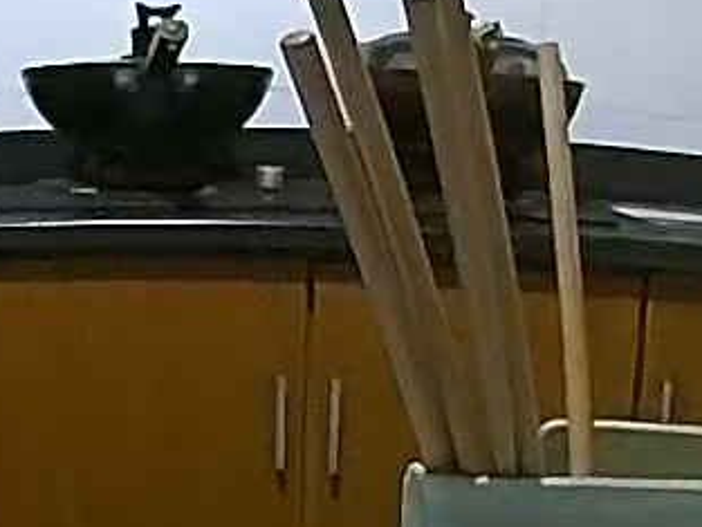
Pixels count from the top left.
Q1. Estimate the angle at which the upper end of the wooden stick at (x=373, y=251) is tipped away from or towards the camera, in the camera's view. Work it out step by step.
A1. Ends: upper (x=294, y=32); lower (x=446, y=473)
Axis, lower to upper (right, down, forward): (-0.29, -0.86, -0.42)
Result: Towards by 26°

